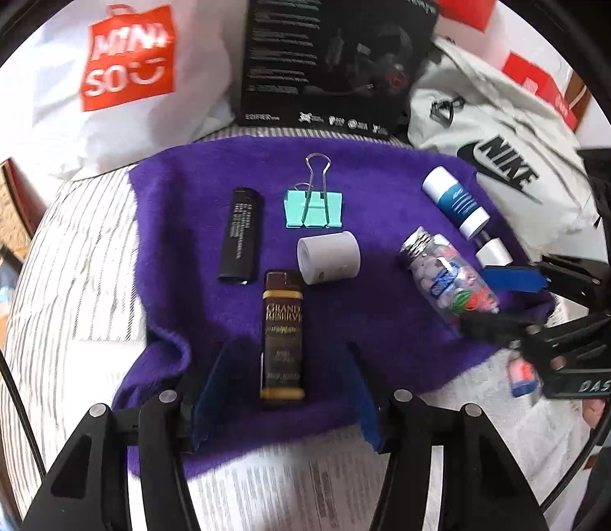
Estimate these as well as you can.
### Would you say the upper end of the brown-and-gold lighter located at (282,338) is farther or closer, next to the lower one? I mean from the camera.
Farther

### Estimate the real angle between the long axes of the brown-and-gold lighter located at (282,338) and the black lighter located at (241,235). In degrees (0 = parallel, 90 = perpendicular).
2 degrees

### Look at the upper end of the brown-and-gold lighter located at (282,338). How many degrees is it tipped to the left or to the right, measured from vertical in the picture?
0 degrees

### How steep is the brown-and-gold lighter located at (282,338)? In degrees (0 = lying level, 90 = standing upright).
3 degrees

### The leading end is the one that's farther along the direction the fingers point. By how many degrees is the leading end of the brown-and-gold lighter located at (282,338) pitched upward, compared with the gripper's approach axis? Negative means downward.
44

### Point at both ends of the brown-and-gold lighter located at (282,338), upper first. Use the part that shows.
(283,269) and (281,406)

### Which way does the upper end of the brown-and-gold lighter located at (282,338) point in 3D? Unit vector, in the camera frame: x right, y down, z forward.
x=-0.04, y=-0.82, z=0.57

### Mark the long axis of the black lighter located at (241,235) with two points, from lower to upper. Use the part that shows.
(235,283) and (249,187)

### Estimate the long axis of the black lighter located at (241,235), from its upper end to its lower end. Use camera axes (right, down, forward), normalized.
x=0.03, y=0.84, z=-0.54

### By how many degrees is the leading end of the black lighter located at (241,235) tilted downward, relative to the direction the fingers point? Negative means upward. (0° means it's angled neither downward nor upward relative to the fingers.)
-46

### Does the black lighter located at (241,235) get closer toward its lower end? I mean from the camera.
Yes

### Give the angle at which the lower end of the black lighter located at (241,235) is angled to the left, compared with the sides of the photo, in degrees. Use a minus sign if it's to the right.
8

